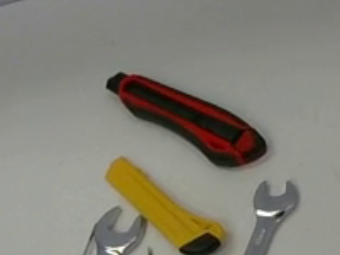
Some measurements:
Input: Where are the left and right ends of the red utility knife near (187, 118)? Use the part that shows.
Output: (108, 78) and (263, 156)
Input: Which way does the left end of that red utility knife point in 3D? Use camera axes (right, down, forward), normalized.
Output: x=-0.70, y=-0.37, z=0.61
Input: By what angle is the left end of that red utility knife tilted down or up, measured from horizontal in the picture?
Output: up by 27 degrees
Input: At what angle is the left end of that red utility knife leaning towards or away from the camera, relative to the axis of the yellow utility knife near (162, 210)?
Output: towards the camera by 7 degrees
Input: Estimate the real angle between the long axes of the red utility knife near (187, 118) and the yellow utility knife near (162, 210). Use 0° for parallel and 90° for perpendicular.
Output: 10 degrees
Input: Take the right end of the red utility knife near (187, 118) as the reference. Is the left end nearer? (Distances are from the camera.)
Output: no
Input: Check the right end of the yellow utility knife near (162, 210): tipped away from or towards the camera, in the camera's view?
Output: towards the camera
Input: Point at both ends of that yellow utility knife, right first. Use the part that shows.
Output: (213, 254) and (110, 165)
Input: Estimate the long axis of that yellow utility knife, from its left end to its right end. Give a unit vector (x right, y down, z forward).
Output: x=0.57, y=0.43, z=-0.70
